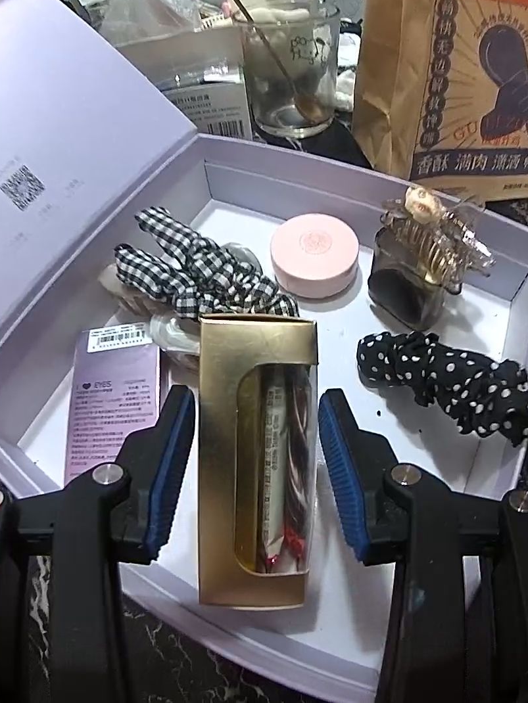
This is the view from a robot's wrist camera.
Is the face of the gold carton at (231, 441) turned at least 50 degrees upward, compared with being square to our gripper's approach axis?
no

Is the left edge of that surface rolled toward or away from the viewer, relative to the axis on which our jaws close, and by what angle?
3 degrees away from the viewer

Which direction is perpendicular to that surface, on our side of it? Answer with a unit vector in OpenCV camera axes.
(-0.01, -0.09, -1.00)

